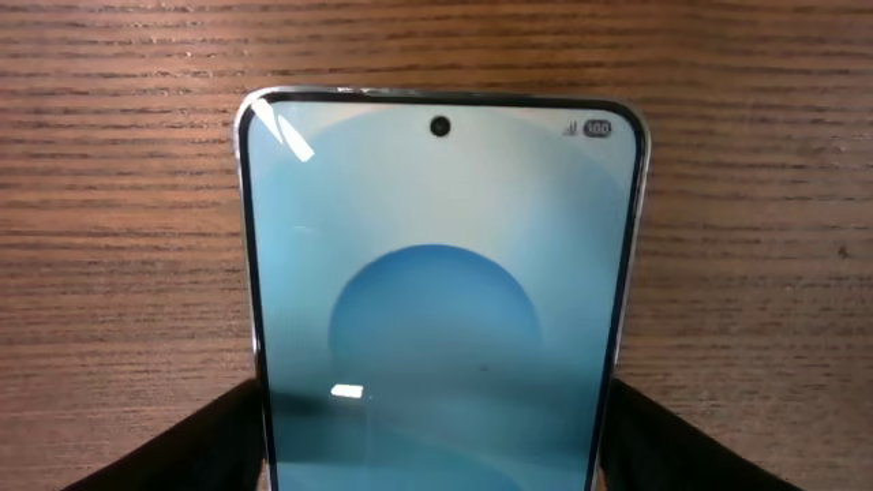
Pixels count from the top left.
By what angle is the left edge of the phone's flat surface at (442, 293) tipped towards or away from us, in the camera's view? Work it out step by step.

Normal (right, down, forward): [0.01, 0.26, -0.97]
Result: 2 deg towards

